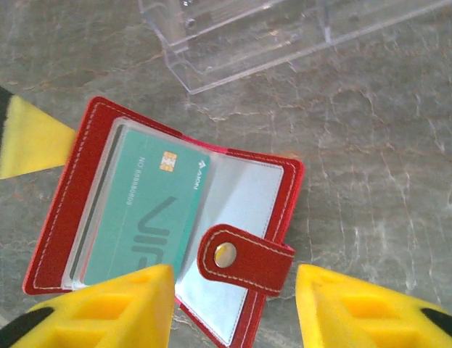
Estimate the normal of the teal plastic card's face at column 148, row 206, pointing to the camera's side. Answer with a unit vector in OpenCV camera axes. x=0.51, y=0.14, z=-0.85
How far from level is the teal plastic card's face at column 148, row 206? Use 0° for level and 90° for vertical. 53°.
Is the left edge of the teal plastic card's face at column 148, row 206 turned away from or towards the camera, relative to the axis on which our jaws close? Towards.
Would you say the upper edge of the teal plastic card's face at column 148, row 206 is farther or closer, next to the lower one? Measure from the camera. Closer.
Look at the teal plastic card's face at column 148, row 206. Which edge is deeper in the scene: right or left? Right.
